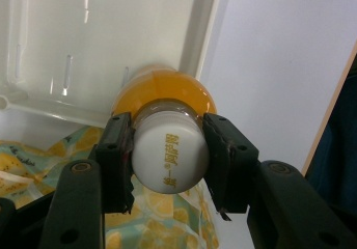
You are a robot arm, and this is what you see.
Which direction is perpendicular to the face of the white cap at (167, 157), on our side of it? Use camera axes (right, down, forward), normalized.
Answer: x=0.14, y=0.22, z=-0.97
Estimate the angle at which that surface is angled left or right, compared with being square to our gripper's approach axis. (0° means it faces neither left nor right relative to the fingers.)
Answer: 0°
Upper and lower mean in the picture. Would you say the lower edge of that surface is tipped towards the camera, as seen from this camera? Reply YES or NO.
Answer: NO
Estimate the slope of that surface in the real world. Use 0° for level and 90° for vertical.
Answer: 3°
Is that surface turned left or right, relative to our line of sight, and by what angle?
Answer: 5° right
